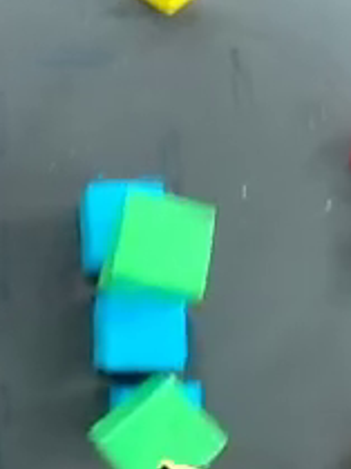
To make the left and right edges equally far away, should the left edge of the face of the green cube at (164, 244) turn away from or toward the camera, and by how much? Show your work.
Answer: Normal (right, down, forward): [0.30, -0.27, -0.92]
Result: turn it 16° away from the camera
